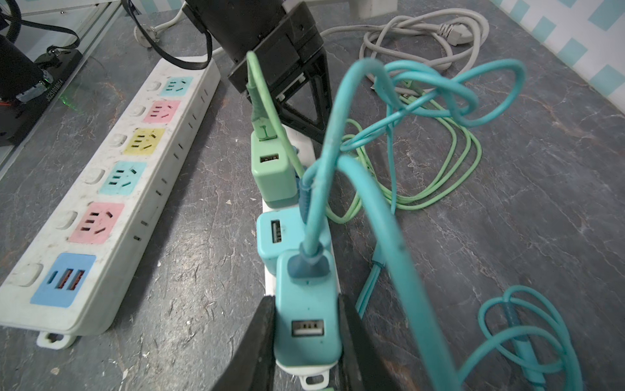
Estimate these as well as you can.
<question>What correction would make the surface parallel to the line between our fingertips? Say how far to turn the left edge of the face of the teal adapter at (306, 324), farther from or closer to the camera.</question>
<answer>Turn it 1 degree closer to the camera.</answer>
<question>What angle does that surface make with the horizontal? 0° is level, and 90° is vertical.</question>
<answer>10 degrees.</answer>
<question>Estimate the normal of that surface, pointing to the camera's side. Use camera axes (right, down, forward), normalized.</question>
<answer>(0.01, -0.34, -0.94)</answer>
